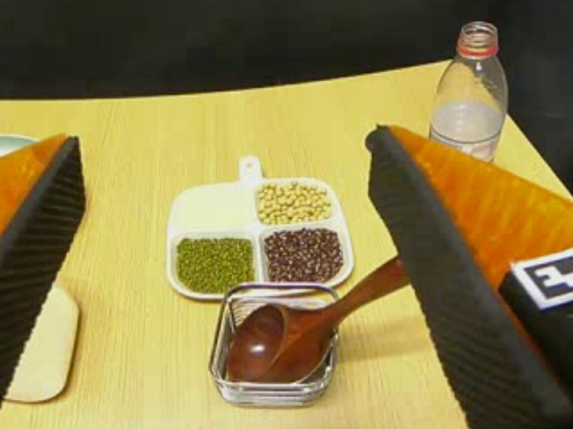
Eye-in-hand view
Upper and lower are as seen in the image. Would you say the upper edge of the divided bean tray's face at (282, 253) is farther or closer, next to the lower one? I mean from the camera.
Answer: farther
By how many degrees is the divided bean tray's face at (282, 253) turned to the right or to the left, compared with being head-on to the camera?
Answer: 5 degrees to the left
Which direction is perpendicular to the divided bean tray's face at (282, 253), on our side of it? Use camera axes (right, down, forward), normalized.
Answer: x=-0.07, y=-0.65, z=-0.76
